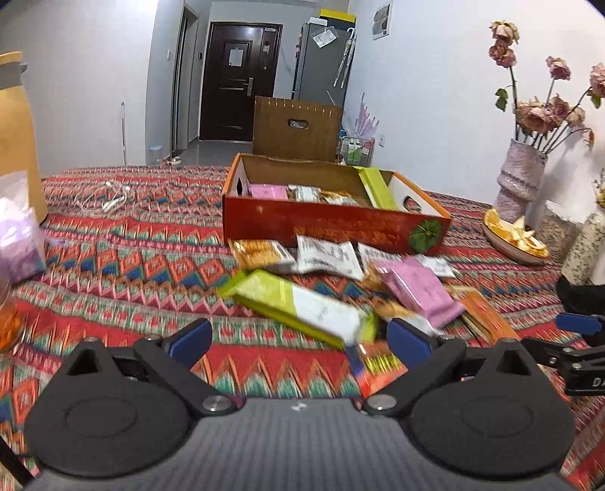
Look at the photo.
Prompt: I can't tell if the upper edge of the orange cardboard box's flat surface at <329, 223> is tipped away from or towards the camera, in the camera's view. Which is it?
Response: towards

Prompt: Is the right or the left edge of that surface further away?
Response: right

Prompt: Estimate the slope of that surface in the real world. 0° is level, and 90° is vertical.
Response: 89°

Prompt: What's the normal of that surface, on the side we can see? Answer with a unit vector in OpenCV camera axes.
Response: x=0.12, y=0.54, z=-0.83

